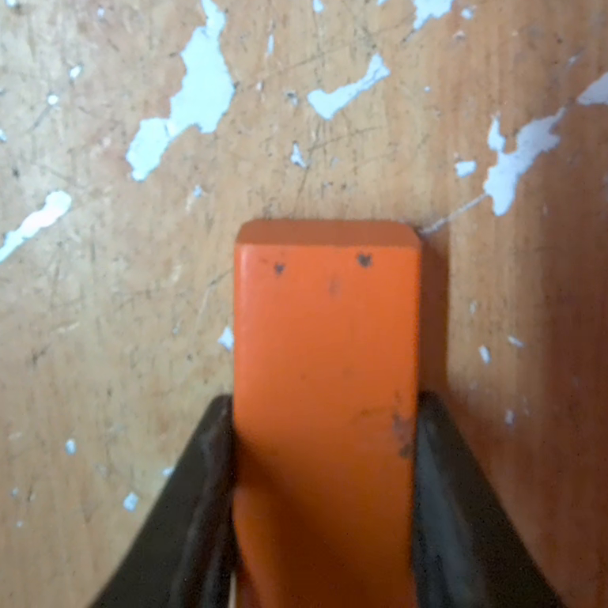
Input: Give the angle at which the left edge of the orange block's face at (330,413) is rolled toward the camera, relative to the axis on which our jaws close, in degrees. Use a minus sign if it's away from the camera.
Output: 1
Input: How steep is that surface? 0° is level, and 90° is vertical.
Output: 3 deg.
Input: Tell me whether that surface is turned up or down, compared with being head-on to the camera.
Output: Down.
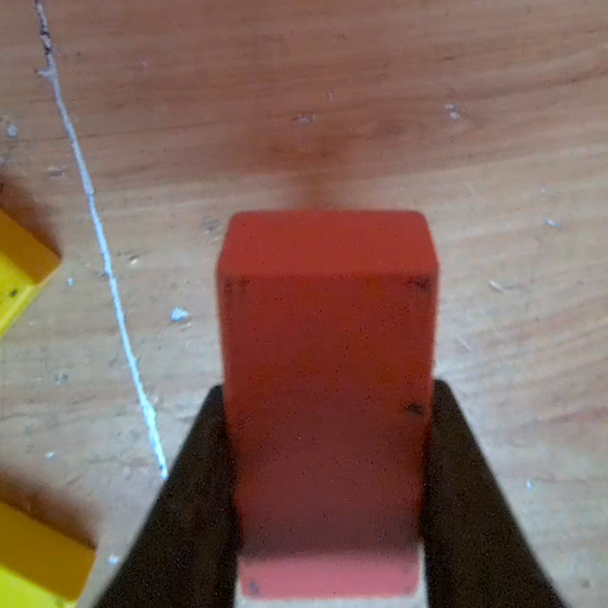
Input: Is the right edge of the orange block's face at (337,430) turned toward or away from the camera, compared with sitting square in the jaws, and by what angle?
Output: Away from the camera by 3 deg.
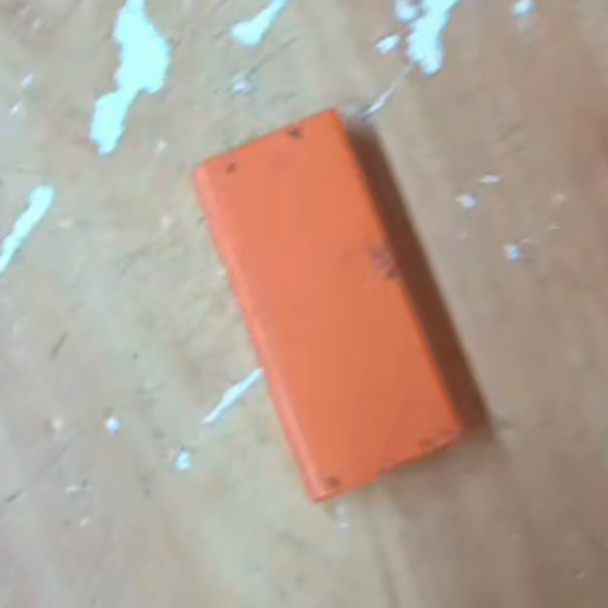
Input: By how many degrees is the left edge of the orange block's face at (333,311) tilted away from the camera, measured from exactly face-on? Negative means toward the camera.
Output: -2
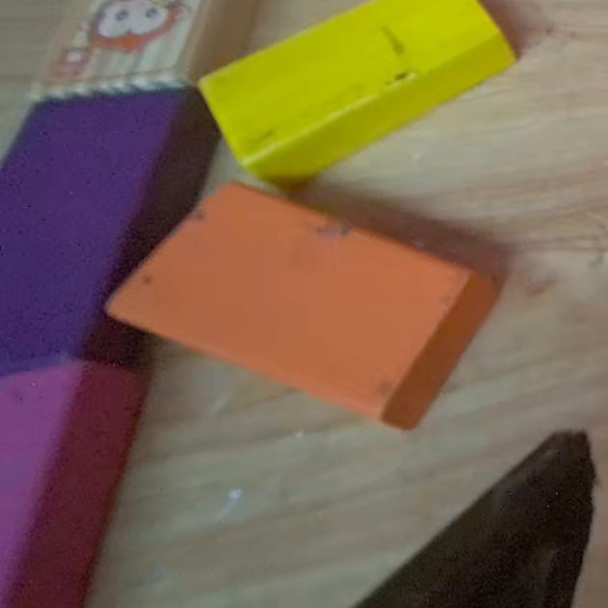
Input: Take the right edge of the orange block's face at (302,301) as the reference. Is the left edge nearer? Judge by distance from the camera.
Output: No.
